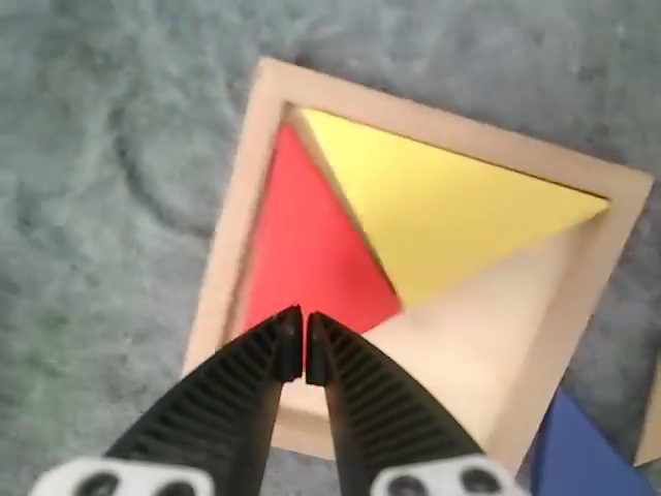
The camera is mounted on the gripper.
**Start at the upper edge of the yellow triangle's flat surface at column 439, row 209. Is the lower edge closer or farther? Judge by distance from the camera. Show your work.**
Normal (right, down, forward): x=0.01, y=0.26, z=-0.97
Result: Farther

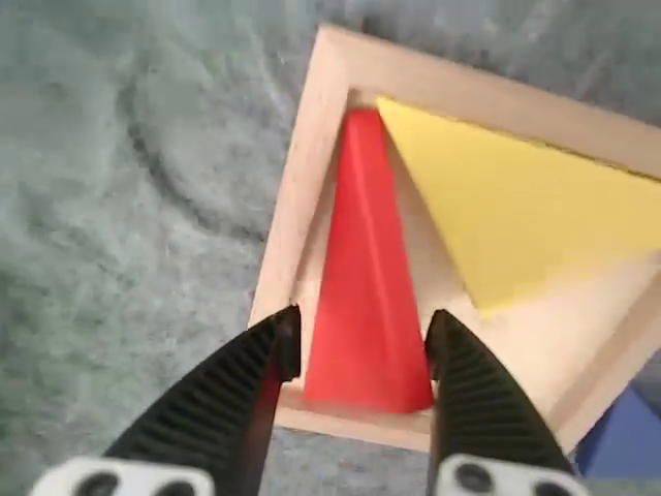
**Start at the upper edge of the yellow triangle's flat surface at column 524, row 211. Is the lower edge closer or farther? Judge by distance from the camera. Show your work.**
Normal (right, down, forward): x=0.00, y=0.52, z=-0.86
Result: Farther

